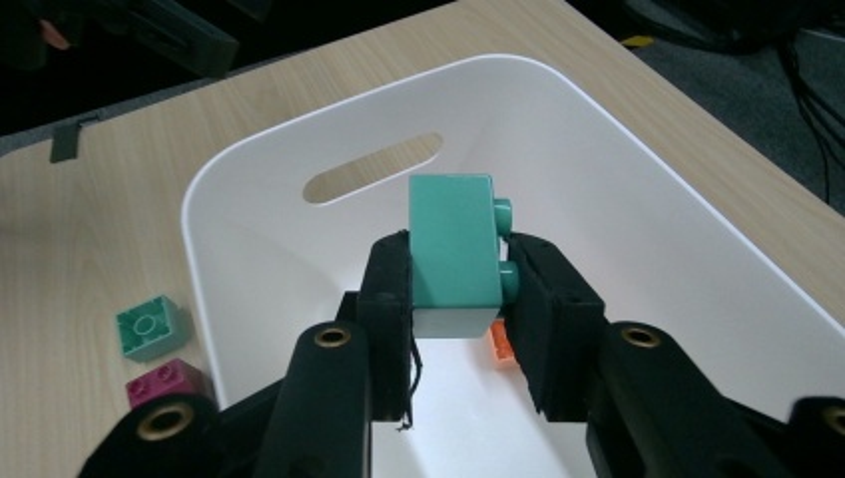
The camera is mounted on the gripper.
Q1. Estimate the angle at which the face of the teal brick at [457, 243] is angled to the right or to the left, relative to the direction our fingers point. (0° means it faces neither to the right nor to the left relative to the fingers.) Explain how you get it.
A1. Normal (right, down, forward): (-0.06, -0.40, -0.91)
Fingers: (-0.01, -0.31, 0.95)
Result: 5° left.

